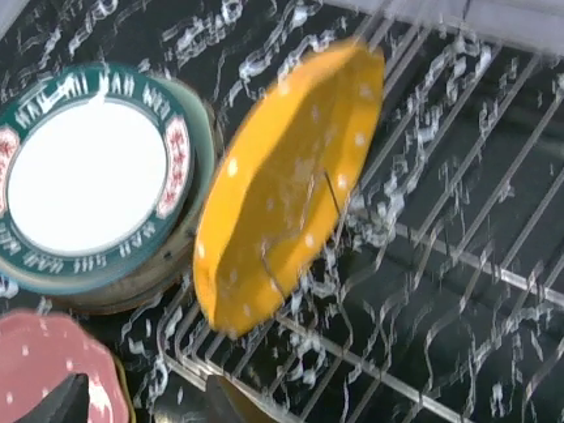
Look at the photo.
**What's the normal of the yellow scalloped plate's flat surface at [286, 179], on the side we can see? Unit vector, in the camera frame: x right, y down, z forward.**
(0.86, 0.46, -0.24)

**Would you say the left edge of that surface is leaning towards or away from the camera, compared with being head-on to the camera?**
towards the camera

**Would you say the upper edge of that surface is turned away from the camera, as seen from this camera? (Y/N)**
N

